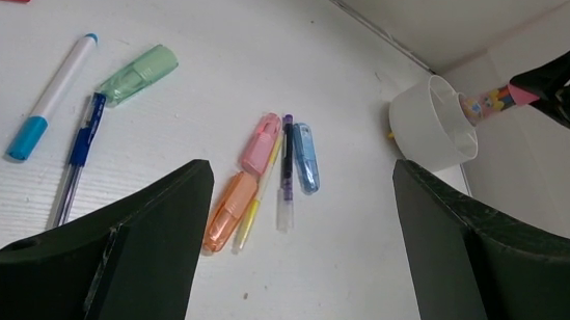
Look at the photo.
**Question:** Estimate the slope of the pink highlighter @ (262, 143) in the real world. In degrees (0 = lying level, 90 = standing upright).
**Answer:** 2 degrees

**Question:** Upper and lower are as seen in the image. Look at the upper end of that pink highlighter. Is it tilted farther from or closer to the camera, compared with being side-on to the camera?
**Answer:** farther

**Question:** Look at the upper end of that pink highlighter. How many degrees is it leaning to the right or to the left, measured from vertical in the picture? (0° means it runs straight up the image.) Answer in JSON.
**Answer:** {"direction": "right", "degrees": 23}

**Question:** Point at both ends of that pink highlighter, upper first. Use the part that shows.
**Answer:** (274, 114) and (249, 173)

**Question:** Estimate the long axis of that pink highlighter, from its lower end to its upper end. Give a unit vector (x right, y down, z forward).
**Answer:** x=0.24, y=-0.69, z=0.68

